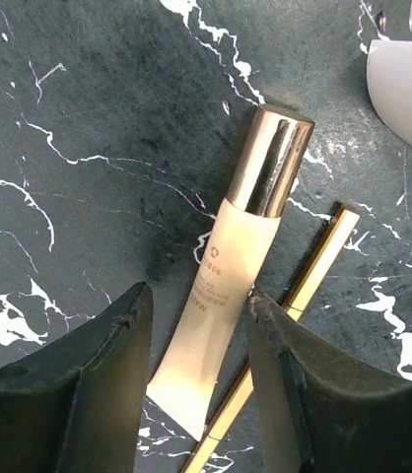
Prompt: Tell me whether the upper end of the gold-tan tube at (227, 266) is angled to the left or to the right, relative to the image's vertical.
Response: To the right

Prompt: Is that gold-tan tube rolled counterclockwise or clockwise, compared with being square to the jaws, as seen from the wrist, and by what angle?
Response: 19° clockwise

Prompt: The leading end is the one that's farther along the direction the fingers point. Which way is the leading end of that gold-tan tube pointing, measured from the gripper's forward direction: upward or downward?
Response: Upward

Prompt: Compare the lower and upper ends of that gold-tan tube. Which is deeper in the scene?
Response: The lower end

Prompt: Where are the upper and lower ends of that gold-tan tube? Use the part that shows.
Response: (288, 110) and (165, 426)

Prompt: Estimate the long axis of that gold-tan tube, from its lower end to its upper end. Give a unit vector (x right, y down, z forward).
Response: x=0.30, y=-0.86, z=-0.41

